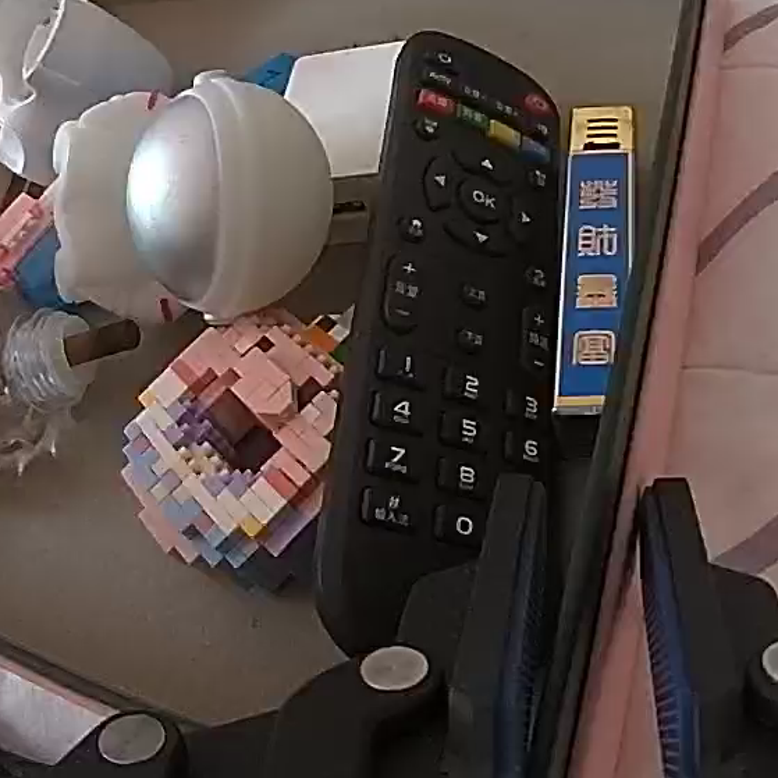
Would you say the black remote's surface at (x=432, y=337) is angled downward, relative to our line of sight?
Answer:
no
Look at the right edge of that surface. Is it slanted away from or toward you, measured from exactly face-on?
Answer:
away
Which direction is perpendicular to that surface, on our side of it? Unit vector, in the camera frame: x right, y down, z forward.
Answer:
x=0.28, y=-0.44, z=-0.86
